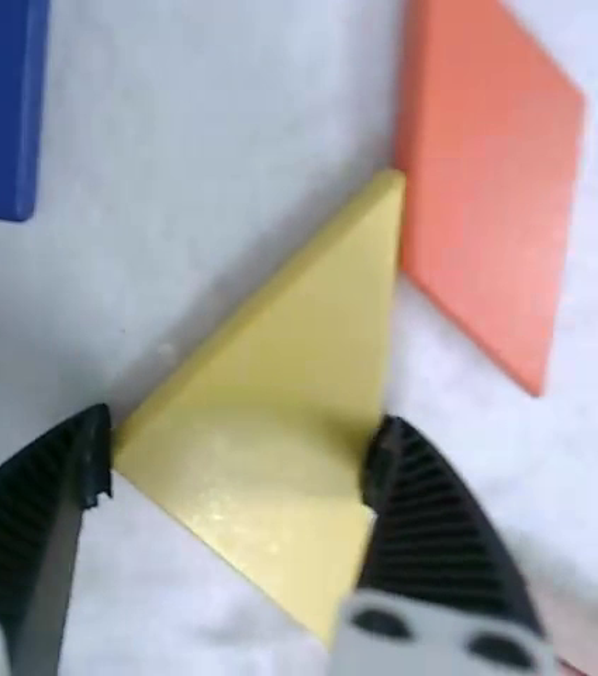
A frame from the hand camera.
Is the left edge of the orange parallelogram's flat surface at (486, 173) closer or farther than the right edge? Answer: Closer
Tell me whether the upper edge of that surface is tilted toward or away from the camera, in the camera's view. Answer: Toward the camera
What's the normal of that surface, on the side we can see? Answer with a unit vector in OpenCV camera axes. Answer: (0.25, 0.34, -0.91)
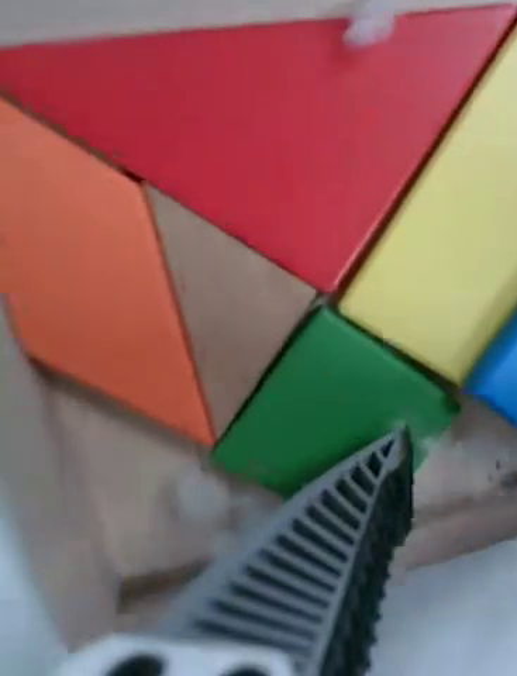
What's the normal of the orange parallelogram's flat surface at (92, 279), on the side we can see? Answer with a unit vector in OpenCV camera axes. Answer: (-0.01, 0.15, -0.99)
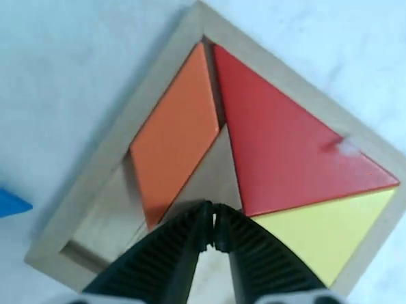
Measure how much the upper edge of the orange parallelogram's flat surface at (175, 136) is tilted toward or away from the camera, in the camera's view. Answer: Toward the camera by 4°
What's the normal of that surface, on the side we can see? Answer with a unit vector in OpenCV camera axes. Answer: (0.04, 0.12, -0.99)
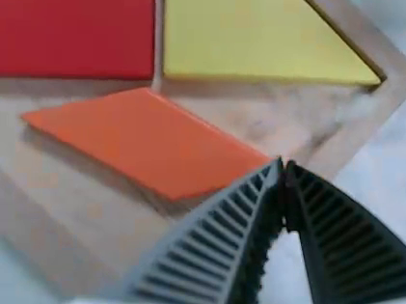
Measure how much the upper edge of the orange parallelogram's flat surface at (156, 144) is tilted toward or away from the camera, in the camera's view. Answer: Toward the camera by 1°
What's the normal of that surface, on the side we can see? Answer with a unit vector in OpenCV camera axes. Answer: (-0.05, 0.04, -1.00)
